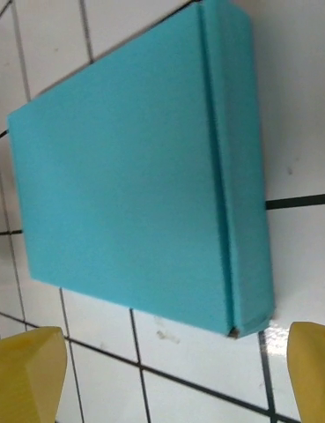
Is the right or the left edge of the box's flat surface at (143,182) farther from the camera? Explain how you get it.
Normal (right, down, forward): [-0.72, 0.11, -0.69]
Result: left
